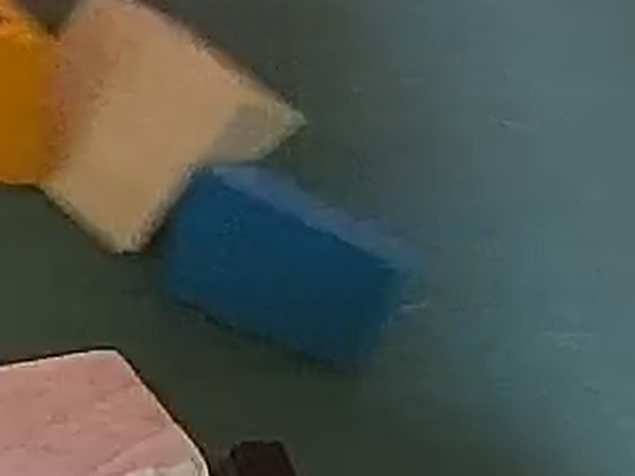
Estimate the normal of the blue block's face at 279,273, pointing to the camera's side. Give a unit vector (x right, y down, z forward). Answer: x=-0.32, y=0.58, z=-0.75
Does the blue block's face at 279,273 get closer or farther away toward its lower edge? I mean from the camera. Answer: Farther away
